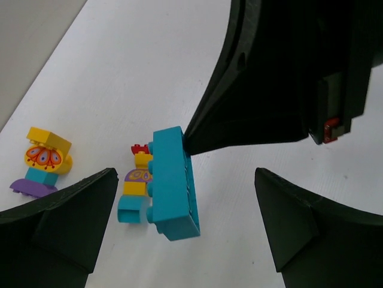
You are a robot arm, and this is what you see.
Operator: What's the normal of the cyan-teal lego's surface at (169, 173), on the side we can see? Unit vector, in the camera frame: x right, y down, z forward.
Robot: [-0.21, -0.65, -0.73]
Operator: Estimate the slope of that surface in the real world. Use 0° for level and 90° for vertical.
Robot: 28°
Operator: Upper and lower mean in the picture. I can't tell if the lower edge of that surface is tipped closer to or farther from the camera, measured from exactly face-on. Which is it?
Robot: Closer to the camera
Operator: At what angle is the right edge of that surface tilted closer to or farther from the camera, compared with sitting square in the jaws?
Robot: 11° closer to the camera
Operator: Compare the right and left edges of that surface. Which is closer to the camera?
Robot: The right edge
